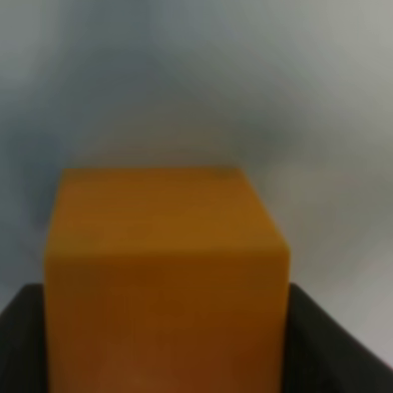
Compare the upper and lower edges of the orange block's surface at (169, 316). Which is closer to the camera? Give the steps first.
Normal (right, down, forward): (0.17, 0.29, -0.94)
Result: the upper edge

